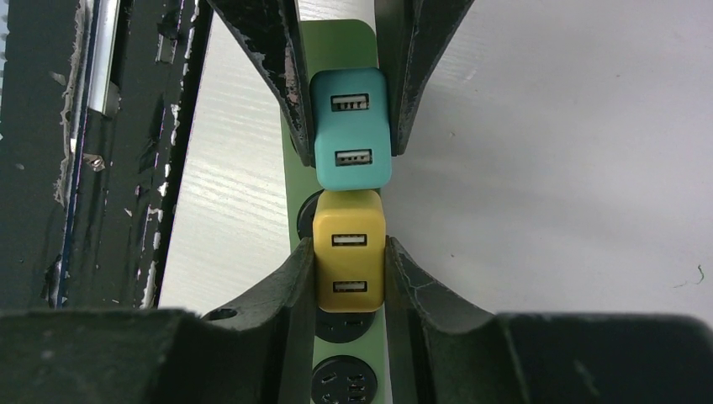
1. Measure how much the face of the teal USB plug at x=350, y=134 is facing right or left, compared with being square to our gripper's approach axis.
2 degrees right
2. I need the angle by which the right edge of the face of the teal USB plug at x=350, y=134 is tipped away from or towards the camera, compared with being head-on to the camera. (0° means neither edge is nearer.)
1 degree away from the camera
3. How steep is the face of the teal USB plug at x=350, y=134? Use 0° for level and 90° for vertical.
7 degrees
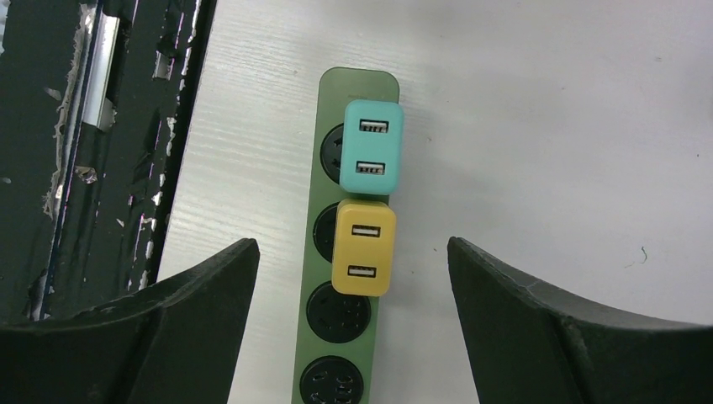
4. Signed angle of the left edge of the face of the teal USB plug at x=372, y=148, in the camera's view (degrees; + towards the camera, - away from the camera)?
3
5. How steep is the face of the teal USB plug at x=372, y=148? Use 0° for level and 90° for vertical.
1 degree
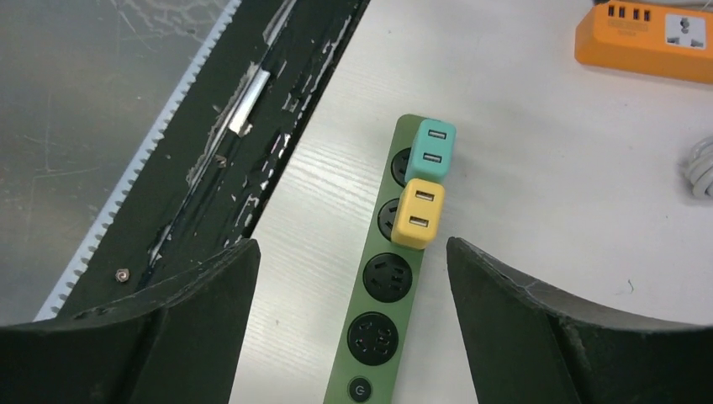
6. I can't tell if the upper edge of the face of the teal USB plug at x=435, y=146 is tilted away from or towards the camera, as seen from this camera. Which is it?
away from the camera
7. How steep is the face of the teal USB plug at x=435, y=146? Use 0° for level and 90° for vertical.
0 degrees
